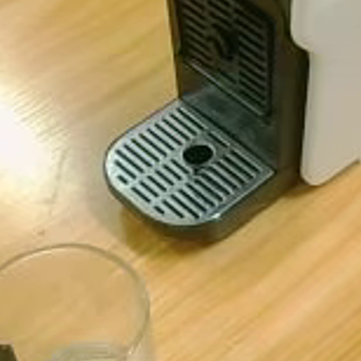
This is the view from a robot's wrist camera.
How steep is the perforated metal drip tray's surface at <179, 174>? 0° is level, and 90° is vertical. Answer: 1°
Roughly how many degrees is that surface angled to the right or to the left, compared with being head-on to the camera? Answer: Left by 4°
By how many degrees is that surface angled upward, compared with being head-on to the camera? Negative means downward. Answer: 43
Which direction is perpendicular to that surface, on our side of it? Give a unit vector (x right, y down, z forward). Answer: x=-0.05, y=-0.68, z=-0.74
